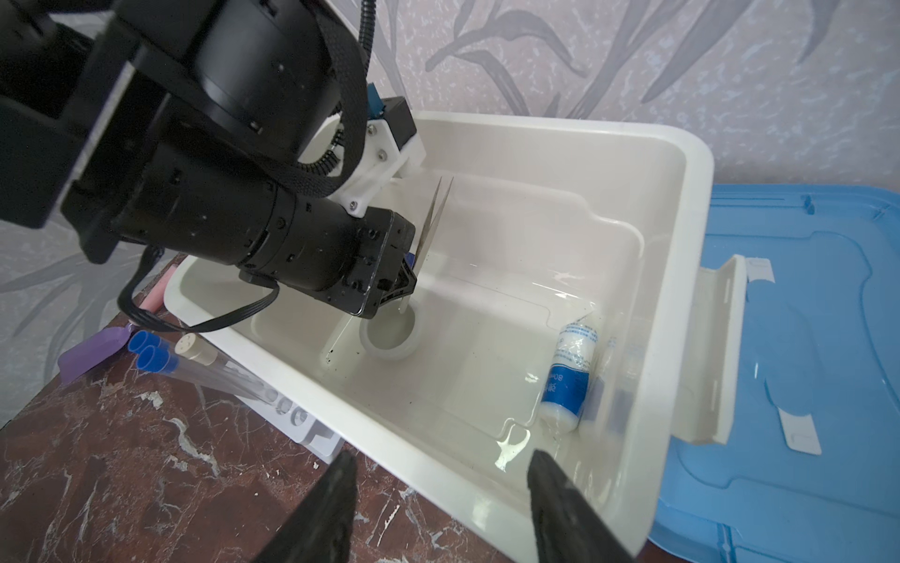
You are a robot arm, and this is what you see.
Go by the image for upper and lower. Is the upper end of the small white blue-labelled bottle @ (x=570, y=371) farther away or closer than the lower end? Farther away.
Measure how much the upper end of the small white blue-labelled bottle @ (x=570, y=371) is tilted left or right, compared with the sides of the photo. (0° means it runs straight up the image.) Right by 14°.
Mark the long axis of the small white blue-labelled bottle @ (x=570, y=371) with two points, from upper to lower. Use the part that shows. (x=584, y=312) and (x=555, y=431)
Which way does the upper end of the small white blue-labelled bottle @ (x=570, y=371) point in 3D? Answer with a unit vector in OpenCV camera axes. x=0.40, y=-0.80, z=0.44
